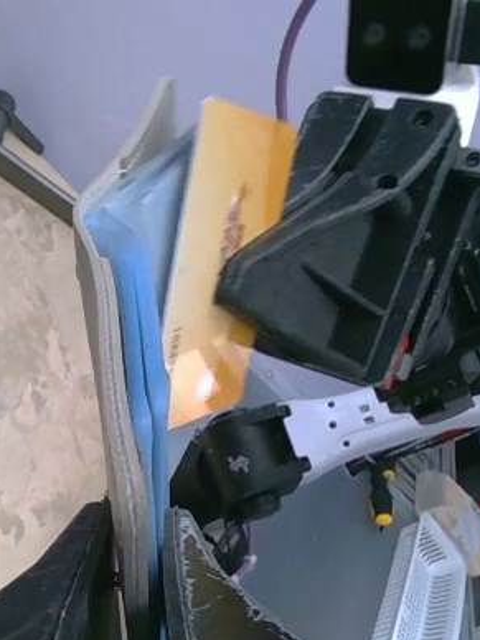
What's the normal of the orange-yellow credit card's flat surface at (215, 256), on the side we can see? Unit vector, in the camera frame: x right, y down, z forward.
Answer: (0.87, 0.23, -0.44)
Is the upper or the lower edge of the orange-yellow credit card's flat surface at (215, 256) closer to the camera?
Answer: upper
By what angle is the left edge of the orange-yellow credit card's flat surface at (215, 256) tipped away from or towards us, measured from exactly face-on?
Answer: towards by 60°
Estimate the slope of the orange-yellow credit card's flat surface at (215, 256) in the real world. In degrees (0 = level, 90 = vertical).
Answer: 43°
